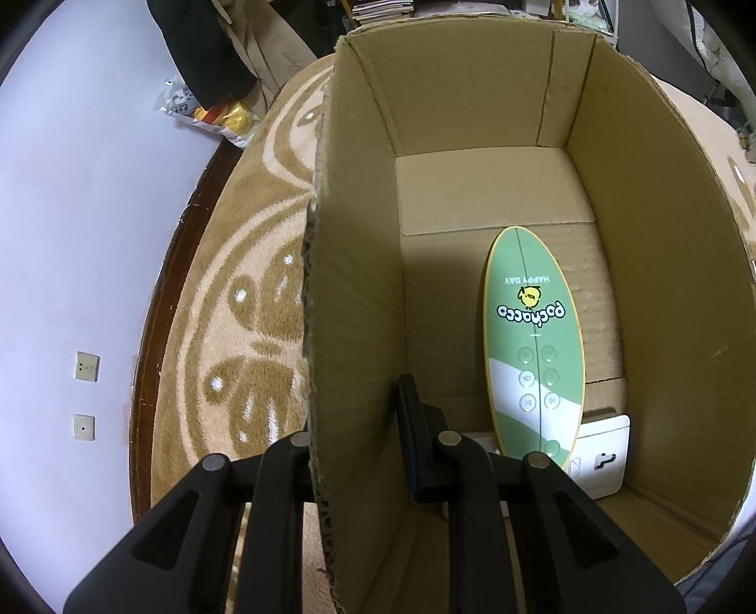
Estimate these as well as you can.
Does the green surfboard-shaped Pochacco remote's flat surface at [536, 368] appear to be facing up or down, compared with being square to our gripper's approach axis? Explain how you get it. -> Normal (right, down, forward): x=-0.26, y=-0.30, z=-0.92
Fingers: x=-0.02, y=-0.26, z=0.97
Result: up
